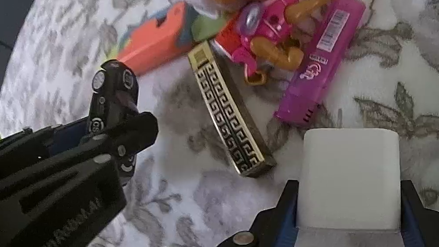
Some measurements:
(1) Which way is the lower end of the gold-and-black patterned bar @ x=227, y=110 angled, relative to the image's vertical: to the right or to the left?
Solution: Right.
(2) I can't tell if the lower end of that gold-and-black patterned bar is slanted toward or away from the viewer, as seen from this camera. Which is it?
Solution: Toward.
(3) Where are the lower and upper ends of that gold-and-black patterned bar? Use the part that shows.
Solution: x=259, y=176 and x=200, y=42
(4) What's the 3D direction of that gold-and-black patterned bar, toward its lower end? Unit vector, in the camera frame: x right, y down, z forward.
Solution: (0.37, 0.83, -0.42)
